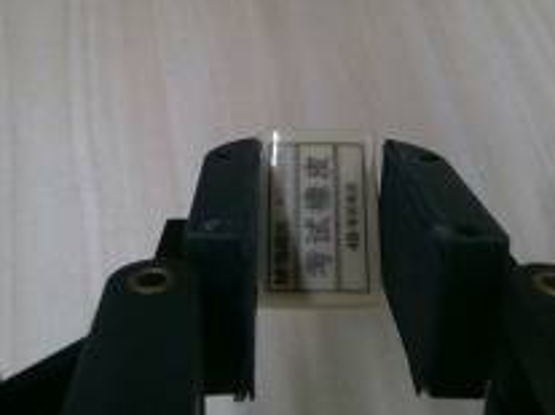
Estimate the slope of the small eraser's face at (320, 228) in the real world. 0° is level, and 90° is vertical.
8°
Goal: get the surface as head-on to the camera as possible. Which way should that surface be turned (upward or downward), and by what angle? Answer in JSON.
{"turn": "down", "degrees": 8}
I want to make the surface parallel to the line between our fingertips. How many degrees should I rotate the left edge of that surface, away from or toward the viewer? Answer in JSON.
{"turn": "away", "degrees": 1}
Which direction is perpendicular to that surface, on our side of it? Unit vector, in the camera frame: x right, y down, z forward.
x=0.05, y=-0.17, z=-0.98
